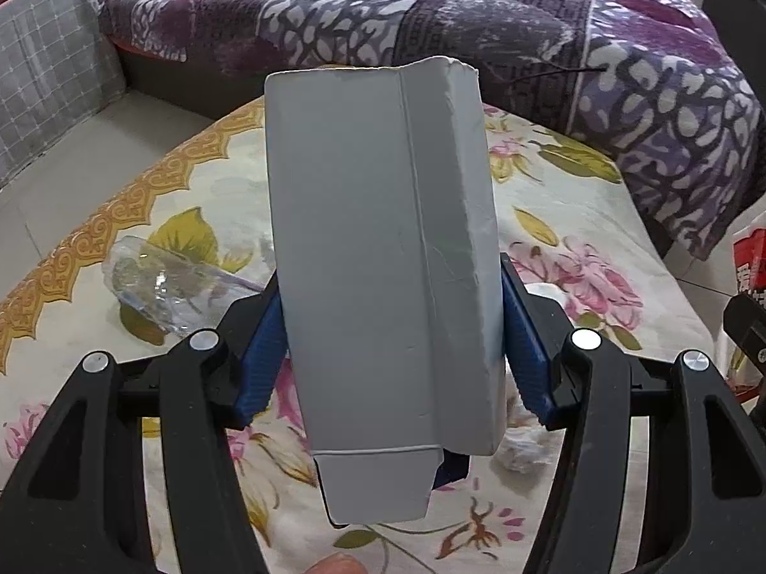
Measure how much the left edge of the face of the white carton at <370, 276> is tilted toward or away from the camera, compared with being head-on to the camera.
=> away by 4°
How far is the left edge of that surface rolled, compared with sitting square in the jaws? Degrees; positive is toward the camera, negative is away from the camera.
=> -1
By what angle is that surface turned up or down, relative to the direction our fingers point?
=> up by 25°
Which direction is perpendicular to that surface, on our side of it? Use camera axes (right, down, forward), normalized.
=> (-0.04, 0.14, -0.99)
